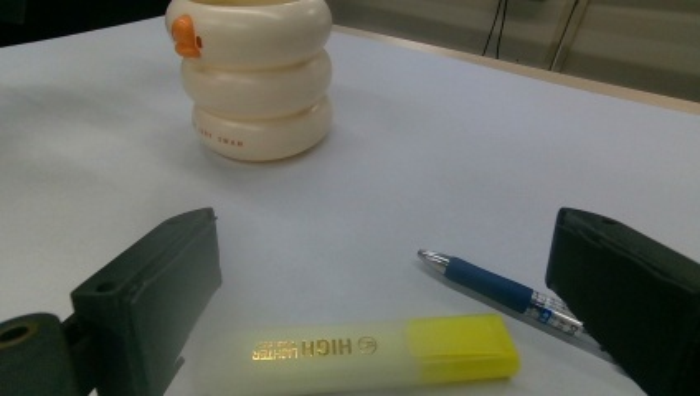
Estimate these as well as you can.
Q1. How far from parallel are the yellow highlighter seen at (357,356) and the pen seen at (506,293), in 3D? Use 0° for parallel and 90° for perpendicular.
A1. 37°

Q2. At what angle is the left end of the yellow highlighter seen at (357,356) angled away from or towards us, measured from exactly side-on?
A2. 4° towards us

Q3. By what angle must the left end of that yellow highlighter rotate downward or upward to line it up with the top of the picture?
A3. Turn it 3° upward

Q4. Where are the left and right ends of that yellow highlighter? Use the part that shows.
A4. (199,362) and (516,348)

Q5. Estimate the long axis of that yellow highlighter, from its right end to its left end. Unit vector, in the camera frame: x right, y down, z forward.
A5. [-1.00, 0.02, -0.06]

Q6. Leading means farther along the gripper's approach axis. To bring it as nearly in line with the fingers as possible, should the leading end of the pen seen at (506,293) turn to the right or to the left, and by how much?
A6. Turn it 59° to the right

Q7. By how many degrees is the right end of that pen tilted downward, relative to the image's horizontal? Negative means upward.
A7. 27

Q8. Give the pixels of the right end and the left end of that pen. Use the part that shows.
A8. (616,349) and (419,249)

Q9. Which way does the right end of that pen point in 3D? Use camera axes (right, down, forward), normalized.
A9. [0.83, 0.40, -0.39]

